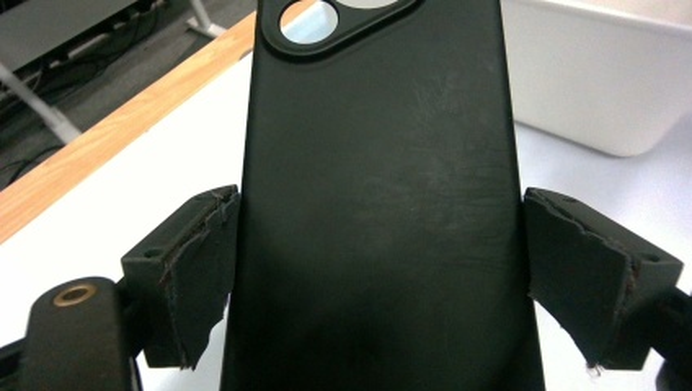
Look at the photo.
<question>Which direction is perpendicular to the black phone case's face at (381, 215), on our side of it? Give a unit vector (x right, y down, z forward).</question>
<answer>(0.01, -0.21, -0.98)</answer>
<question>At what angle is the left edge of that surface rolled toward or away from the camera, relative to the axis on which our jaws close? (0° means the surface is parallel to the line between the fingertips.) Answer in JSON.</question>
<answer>{"direction": "none", "degrees": 0}</answer>
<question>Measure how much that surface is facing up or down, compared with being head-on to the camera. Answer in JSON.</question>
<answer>{"direction": "up", "degrees": 9}</answer>
